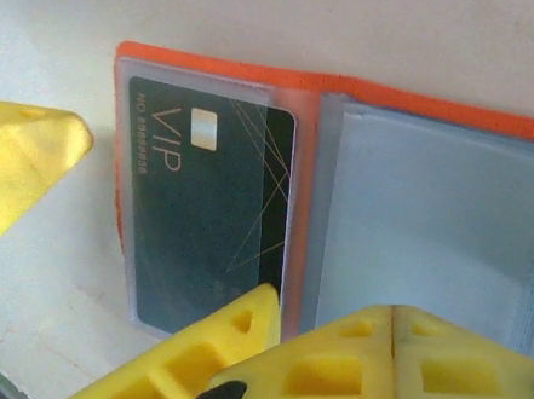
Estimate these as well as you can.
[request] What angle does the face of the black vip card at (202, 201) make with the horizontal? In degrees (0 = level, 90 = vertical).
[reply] 4°
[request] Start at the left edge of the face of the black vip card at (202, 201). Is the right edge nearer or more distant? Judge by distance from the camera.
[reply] nearer
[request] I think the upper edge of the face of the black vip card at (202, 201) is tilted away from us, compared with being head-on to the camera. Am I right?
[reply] no
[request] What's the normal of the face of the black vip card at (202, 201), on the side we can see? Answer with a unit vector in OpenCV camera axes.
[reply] x=-0.61, y=0.30, z=-0.73
